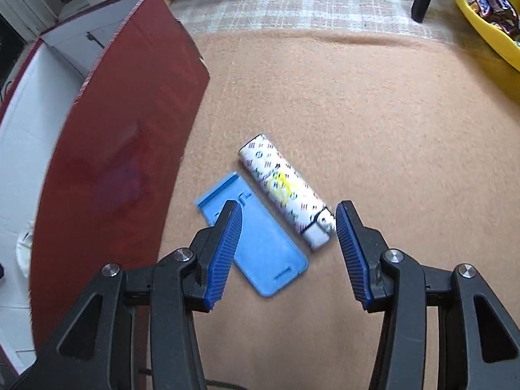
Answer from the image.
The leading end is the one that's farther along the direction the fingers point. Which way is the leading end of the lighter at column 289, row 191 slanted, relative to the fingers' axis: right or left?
left
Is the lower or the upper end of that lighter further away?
upper
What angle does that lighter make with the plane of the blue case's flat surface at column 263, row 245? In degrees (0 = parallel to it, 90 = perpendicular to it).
1°
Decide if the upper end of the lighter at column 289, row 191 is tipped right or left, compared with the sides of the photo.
left
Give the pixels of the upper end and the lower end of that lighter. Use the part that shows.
column 249, row 141 and column 329, row 240
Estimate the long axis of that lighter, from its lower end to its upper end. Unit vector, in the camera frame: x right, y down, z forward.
(-0.57, -0.77, 0.28)
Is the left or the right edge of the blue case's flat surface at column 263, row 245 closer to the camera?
right
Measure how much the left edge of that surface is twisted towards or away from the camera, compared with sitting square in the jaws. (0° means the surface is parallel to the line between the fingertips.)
8° away
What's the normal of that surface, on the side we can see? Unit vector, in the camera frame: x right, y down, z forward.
(-0.23, -0.20, -0.95)
